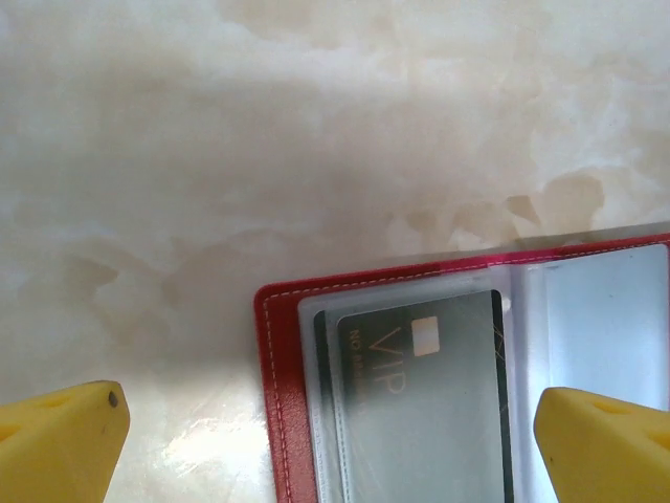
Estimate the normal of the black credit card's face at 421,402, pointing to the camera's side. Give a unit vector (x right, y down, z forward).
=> x=0.26, y=0.10, z=-0.96
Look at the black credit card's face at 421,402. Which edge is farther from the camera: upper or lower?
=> lower
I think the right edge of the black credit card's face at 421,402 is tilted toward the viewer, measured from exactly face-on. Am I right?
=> no
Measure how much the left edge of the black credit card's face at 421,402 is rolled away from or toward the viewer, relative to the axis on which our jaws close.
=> toward by 14°
